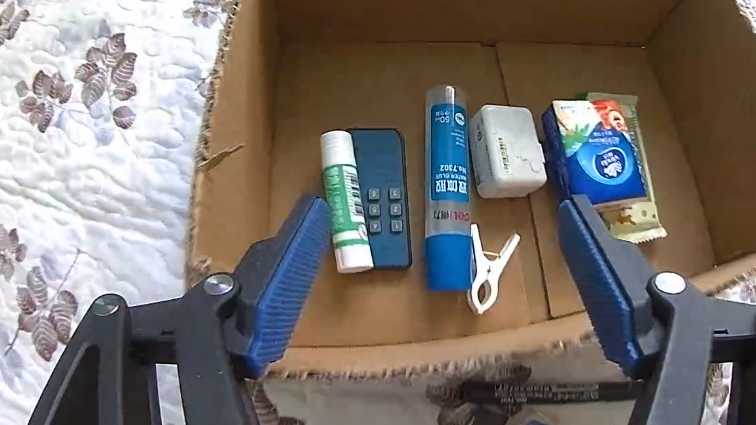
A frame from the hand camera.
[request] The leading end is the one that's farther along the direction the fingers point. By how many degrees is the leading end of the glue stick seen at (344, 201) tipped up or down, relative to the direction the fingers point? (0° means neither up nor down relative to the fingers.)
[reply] 38° up
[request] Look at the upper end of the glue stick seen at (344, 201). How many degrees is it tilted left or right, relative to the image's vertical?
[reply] 9° left
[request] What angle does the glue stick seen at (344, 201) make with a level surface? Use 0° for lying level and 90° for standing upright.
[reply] 7°
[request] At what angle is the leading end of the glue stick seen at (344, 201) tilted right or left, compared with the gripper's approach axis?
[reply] 18° left
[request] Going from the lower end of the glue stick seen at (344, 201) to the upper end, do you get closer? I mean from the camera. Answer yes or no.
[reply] No
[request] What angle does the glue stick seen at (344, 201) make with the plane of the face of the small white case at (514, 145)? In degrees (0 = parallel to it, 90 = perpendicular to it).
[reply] 8°
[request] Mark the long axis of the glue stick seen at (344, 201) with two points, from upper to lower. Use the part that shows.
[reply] (334, 130) and (357, 272)
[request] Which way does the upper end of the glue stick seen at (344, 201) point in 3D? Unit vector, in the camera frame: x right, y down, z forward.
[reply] x=-0.18, y=-0.91, z=0.37
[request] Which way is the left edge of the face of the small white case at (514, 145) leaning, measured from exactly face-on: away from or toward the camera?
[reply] Toward
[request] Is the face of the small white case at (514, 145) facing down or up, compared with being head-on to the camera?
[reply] Up
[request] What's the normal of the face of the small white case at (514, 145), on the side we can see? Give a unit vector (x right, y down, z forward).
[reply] x=0.24, y=-0.28, z=-0.93
